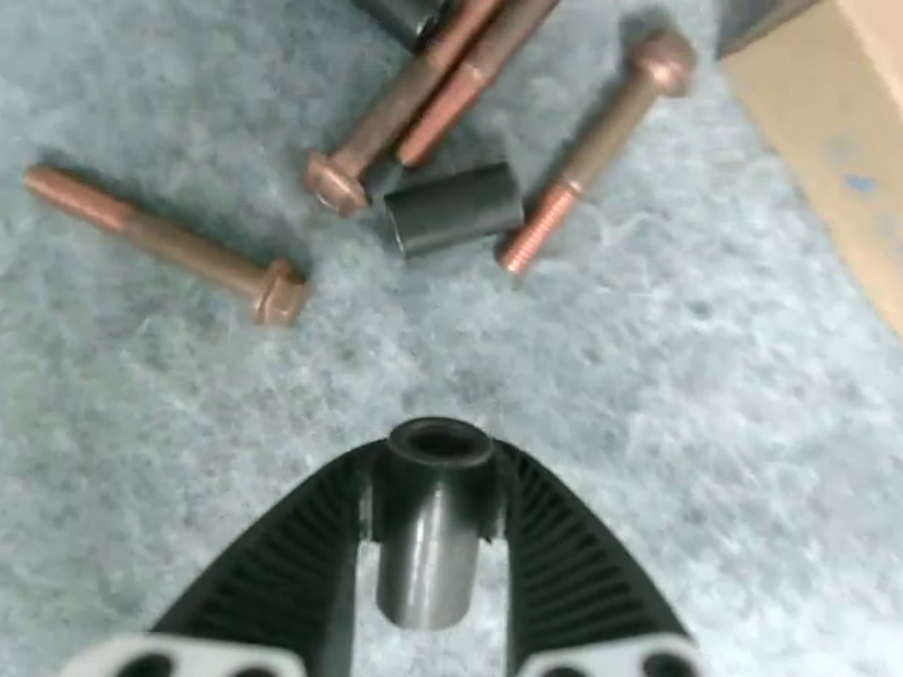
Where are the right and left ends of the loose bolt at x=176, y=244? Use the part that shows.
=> x=302, y=306 and x=26, y=171
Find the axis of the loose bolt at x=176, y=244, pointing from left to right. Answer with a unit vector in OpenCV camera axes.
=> x=0.89, y=0.44, z=0.07
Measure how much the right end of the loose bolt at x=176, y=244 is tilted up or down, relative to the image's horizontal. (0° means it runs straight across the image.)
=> 26° down
